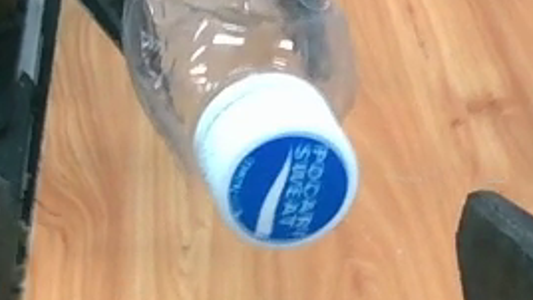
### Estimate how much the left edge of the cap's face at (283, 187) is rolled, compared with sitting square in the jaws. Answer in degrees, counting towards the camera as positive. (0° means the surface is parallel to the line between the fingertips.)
15

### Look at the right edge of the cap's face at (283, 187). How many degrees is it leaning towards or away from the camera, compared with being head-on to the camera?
17° away

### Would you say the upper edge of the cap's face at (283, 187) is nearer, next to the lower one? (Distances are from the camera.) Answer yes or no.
yes

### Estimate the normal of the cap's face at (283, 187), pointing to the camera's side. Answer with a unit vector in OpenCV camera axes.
(0.24, 0.43, -0.87)

